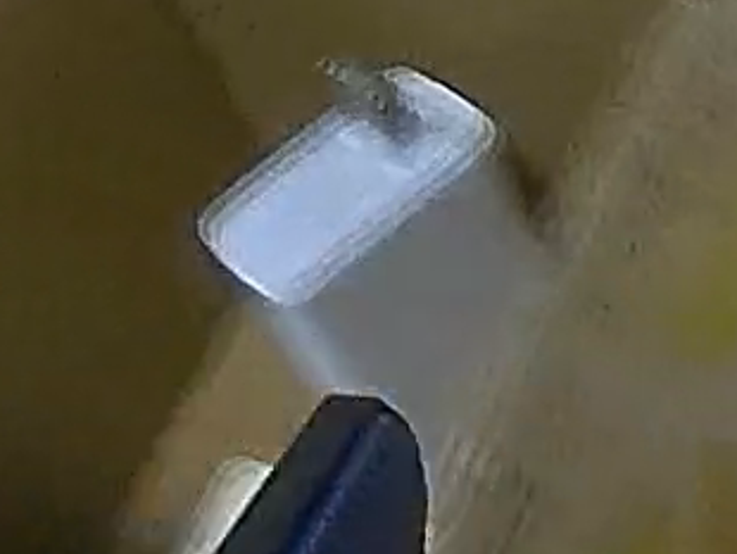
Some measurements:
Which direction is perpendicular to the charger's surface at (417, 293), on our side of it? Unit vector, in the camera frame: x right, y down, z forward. (0.43, 0.52, -0.74)
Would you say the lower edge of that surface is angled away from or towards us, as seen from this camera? Away
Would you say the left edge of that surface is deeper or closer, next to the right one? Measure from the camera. Closer
